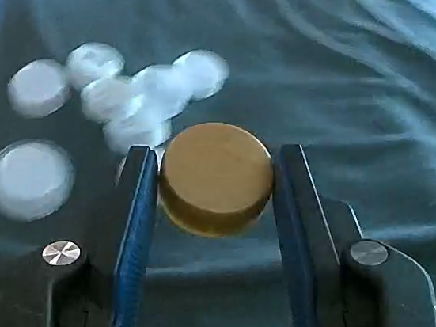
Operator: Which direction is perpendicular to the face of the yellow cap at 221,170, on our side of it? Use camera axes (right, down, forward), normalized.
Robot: (0.04, -0.49, -0.87)
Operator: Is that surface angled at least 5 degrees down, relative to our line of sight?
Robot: nope
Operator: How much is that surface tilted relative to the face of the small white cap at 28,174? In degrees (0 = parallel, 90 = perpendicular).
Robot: 13 degrees
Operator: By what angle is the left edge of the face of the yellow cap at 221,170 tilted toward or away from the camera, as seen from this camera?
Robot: toward the camera by 3 degrees
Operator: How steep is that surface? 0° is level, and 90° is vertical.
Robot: 12 degrees
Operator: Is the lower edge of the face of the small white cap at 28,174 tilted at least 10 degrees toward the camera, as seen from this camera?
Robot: yep
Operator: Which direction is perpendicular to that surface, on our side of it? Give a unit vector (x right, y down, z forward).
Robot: (0.25, -0.53, -0.81)
